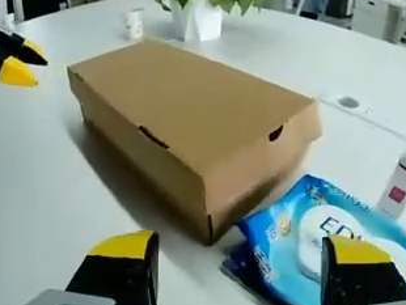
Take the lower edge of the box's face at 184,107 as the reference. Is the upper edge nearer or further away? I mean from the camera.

further away

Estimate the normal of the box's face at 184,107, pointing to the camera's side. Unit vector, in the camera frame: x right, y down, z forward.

[-0.04, -0.77, -0.64]

